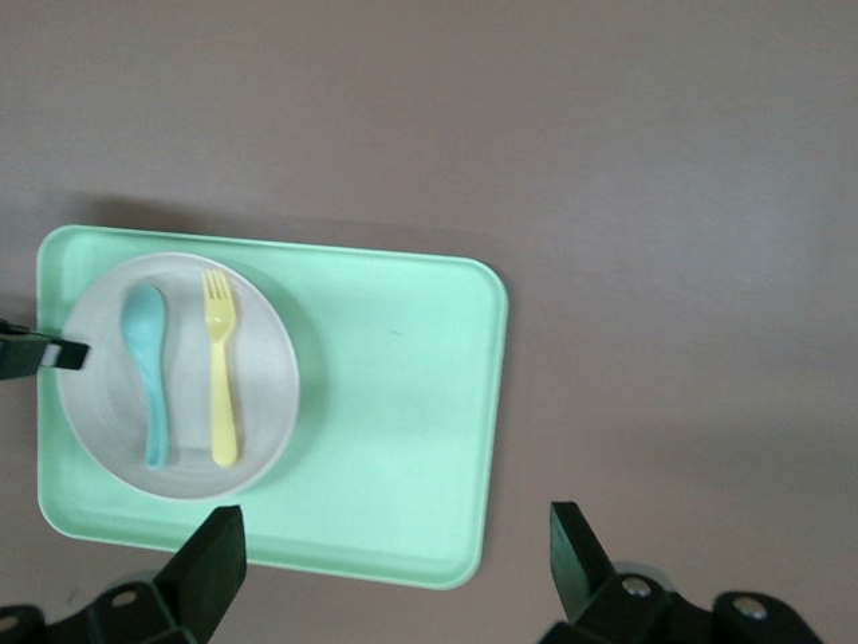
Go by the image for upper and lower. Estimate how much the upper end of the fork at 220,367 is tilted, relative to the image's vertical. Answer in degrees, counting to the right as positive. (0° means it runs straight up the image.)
-2
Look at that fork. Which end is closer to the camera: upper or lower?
Upper
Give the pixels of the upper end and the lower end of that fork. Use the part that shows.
217,270 and 223,467
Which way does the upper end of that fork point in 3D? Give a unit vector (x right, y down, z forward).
(0.02, -0.99, -0.11)
